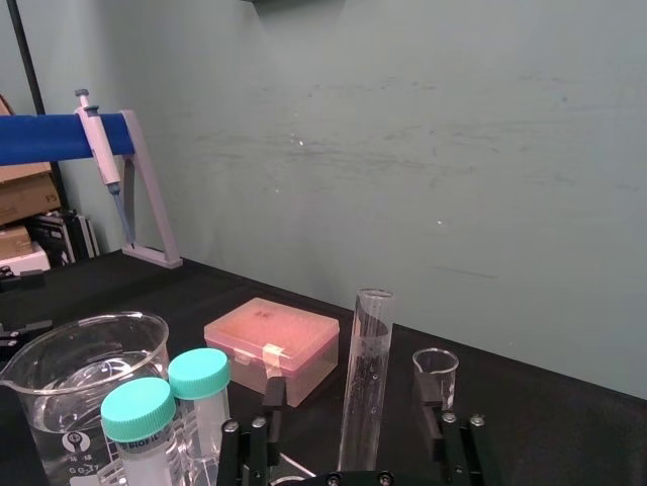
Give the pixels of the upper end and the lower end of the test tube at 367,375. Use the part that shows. 376,289 and 357,473
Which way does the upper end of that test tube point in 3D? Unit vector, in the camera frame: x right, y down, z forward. (0.08, -0.98, -0.16)
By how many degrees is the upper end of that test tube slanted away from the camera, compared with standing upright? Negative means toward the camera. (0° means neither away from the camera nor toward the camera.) 11
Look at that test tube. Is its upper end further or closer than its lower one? closer
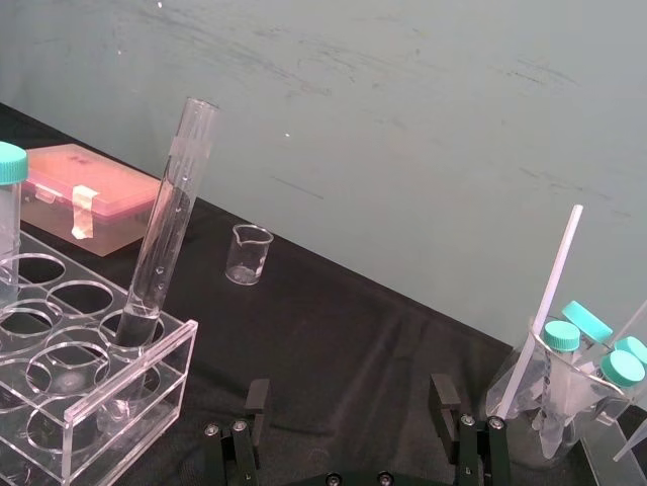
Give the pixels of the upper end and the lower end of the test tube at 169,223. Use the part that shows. 205,101 and 132,347
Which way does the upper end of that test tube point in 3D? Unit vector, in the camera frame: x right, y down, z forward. (0.36, -0.91, -0.22)
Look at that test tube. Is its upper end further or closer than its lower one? closer
